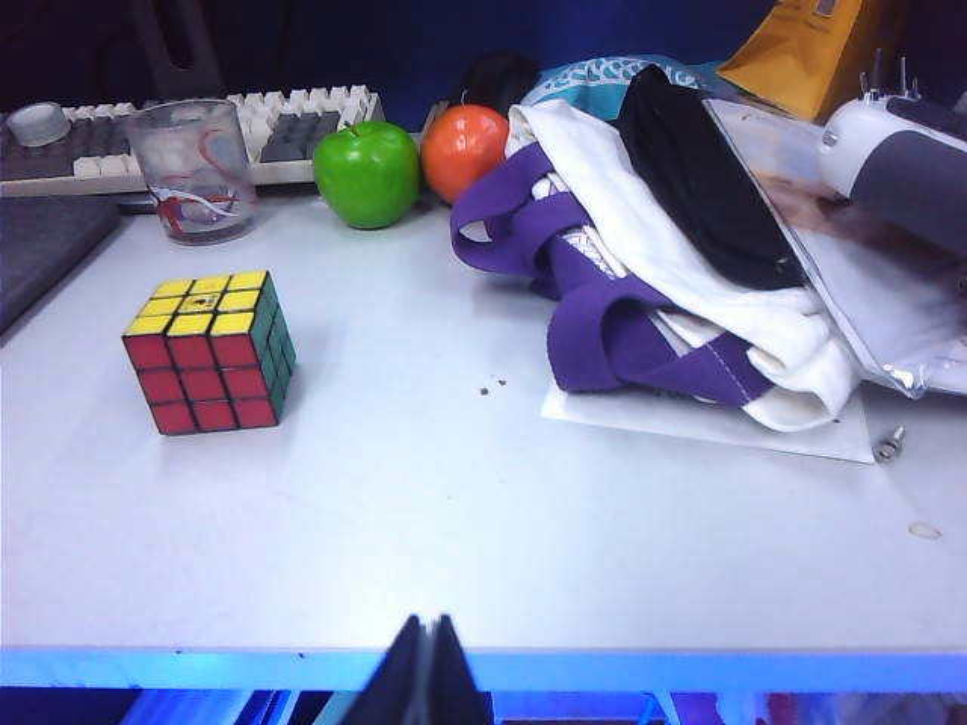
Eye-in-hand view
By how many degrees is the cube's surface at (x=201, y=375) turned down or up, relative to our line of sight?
38° down
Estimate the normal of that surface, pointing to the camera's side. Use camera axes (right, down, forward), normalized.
x=0.06, y=0.58, z=-0.81
